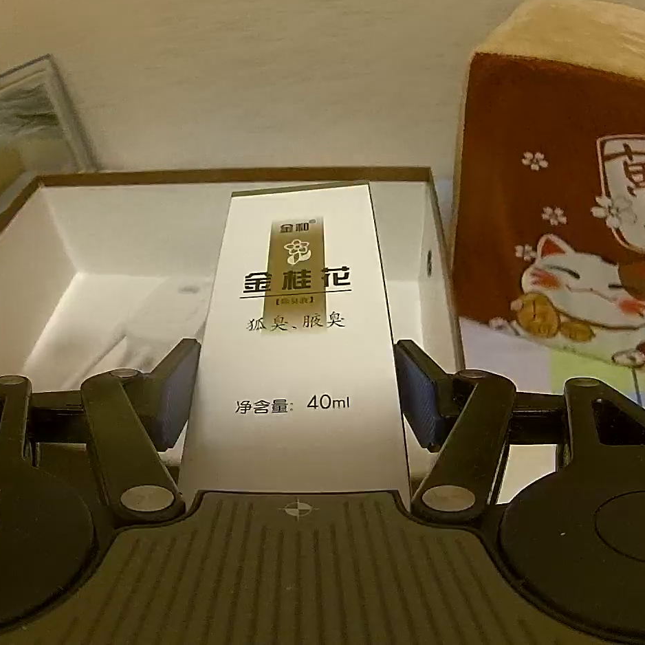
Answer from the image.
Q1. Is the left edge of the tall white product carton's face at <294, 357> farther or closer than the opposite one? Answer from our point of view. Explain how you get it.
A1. Normal (right, down, forward): (-0.09, -0.67, -0.74)
Result: farther

